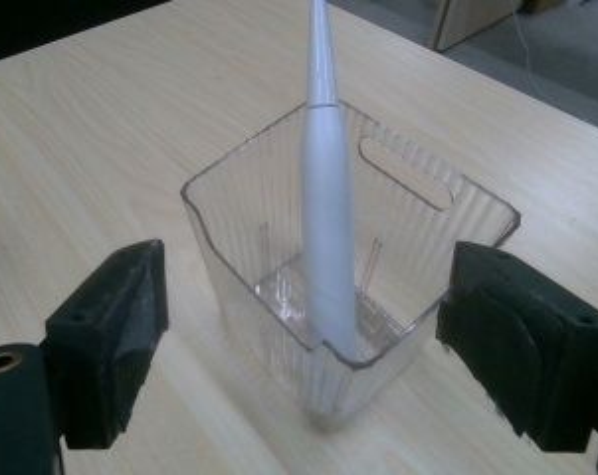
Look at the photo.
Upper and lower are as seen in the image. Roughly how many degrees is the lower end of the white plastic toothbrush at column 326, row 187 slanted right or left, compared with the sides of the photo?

Right by 2°.

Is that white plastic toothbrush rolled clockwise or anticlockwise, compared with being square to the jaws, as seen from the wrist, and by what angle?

Anticlockwise by 3°.

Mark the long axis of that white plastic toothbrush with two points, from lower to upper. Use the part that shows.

column 331, row 359 and column 319, row 0

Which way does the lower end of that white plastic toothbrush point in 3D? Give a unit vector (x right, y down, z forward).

[0.04, 1.00, 0.07]

